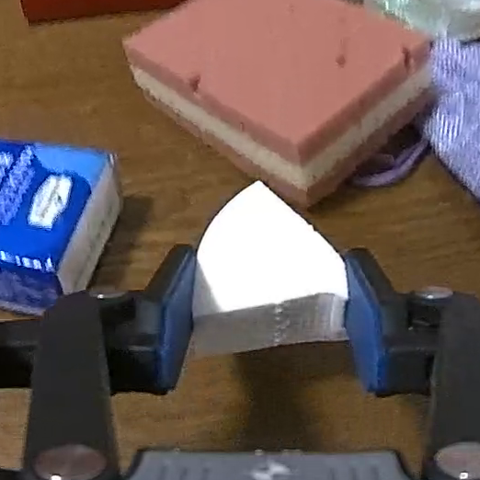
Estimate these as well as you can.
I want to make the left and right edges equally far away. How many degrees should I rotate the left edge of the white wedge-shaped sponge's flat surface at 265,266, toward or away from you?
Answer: Turn it toward me by 4 degrees.
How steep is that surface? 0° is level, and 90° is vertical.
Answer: 5 degrees.
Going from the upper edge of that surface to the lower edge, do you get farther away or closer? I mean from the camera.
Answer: Closer.
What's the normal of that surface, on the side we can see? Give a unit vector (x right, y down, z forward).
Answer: (-0.07, -0.74, -0.67)
